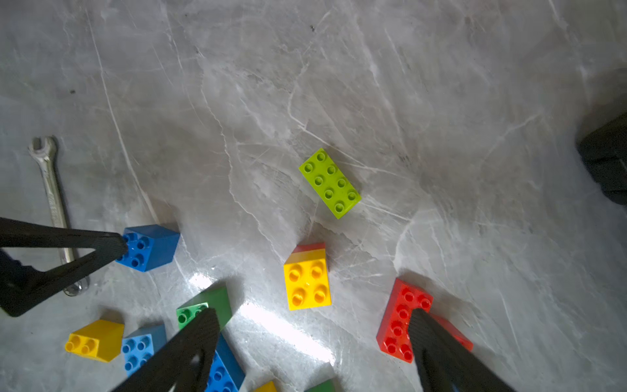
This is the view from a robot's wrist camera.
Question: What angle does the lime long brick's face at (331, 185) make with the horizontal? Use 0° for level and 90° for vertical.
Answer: 3°

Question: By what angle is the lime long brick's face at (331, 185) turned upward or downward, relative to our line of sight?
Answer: up by 8°

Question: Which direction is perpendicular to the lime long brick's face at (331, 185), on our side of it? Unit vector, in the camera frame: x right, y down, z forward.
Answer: (-0.05, -0.10, -0.99)

